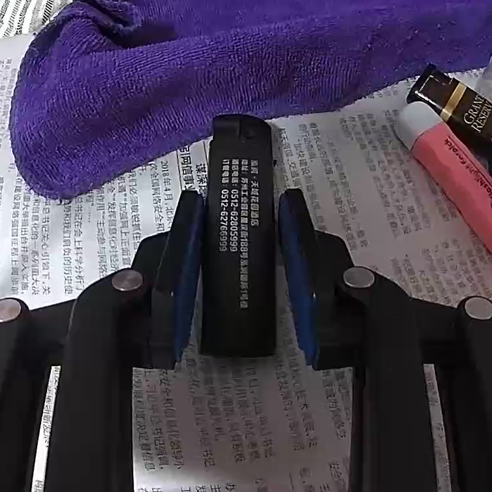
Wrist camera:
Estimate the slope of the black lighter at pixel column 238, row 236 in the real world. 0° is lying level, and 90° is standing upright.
1 deg
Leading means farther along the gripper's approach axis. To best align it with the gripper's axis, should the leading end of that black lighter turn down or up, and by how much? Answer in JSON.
{"turn": "down", "degrees": 37}
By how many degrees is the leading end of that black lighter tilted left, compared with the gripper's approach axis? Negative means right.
-2
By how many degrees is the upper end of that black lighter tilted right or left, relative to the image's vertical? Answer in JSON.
{"direction": "right", "degrees": 2}
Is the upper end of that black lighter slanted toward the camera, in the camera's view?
no
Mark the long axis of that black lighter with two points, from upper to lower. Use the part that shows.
column 242, row 115 and column 234, row 356
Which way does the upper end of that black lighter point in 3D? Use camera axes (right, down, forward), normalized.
[0.02, -0.95, 0.30]
